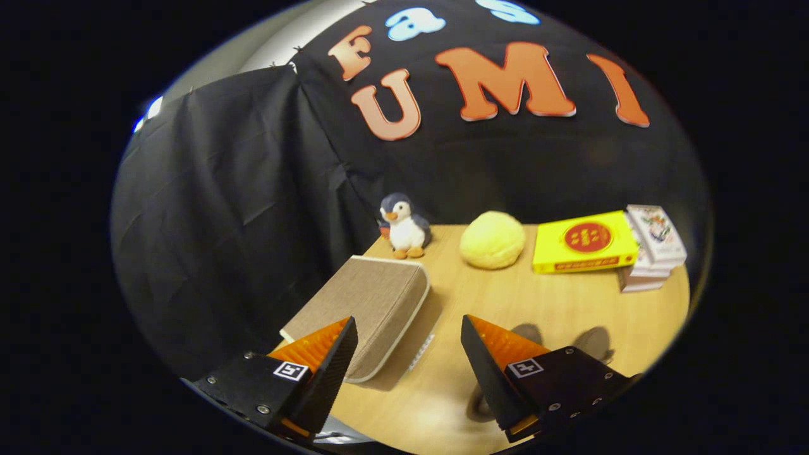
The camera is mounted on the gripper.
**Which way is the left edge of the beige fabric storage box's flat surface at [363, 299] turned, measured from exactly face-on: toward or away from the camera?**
away

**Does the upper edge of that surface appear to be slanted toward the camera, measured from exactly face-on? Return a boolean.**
false

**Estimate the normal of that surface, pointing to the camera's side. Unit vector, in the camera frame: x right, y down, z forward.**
(-0.34, -0.81, -0.48)

